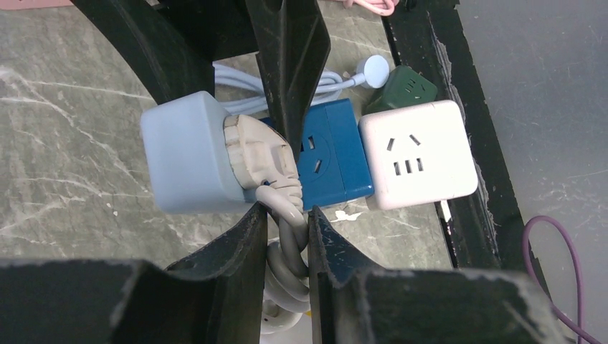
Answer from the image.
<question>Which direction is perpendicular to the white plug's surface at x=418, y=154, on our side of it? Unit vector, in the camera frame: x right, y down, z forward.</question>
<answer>x=-0.07, y=-0.08, z=-0.99</answer>
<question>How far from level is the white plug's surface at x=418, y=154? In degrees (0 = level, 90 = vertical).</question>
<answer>18 degrees.</answer>
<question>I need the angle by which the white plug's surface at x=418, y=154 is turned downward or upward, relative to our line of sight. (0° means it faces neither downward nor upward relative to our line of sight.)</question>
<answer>Up by 8 degrees.</answer>
